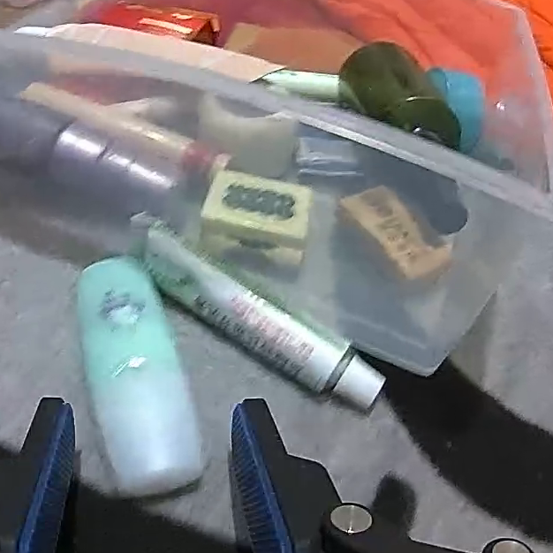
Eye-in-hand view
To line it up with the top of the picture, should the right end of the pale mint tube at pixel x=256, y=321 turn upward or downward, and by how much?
Turn it up by 33°.
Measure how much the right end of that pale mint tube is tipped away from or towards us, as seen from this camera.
Towards by 13°.
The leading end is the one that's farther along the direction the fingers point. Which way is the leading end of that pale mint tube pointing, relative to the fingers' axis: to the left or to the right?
Left.
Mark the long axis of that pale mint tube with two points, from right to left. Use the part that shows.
x=375, y=400 and x=136, y=243
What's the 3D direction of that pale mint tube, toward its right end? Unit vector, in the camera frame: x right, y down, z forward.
[0.83, 0.51, -0.22]
